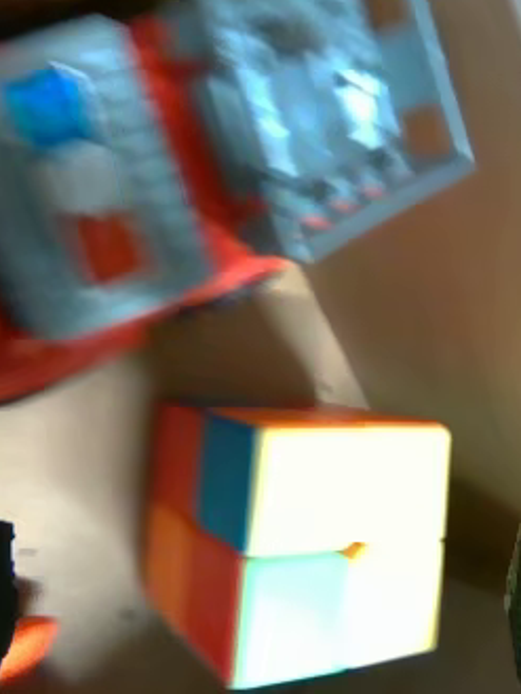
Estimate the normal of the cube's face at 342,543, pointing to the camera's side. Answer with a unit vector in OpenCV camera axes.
x=0.44, y=0.04, z=-0.90
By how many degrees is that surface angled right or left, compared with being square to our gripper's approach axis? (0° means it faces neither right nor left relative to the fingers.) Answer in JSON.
{"direction": "right", "degrees": 28}
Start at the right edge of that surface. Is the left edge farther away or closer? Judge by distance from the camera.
closer
